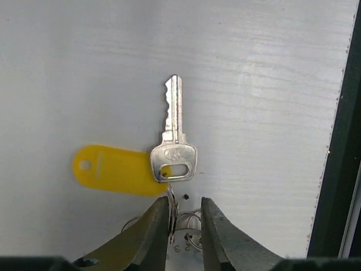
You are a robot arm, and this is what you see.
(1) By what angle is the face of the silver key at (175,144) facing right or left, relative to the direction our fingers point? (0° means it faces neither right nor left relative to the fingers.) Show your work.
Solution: Normal (right, down, forward): (0.18, 0.17, -0.97)
Fingers: (0.02, -0.70, 0.71)
Result: Right by 14 degrees.
